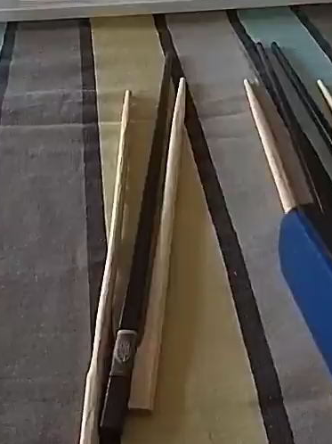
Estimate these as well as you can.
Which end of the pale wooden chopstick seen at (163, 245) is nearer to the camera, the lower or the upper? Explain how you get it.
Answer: Ends: lower (140, 410); upper (182, 77)
Axis, upper to lower (right, down, forward): [-0.08, 0.72, -0.69]
Result: The lower end.
